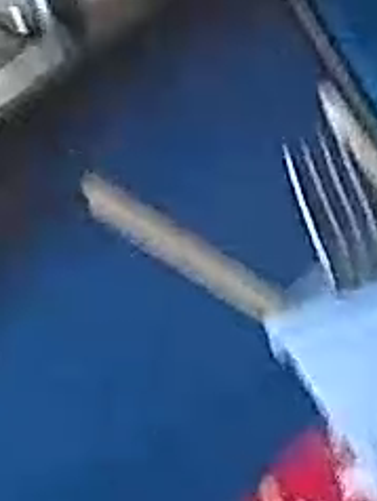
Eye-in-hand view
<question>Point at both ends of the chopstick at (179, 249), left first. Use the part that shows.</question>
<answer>(79, 186) and (280, 312)</answer>
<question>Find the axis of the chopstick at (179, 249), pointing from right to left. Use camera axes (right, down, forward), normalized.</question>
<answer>(-0.84, -0.53, -0.07)</answer>
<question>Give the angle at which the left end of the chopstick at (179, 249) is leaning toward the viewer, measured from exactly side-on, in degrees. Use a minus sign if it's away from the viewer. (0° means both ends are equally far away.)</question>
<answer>4</answer>
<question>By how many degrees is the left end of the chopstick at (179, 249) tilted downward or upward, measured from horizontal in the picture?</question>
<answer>up by 32°</answer>
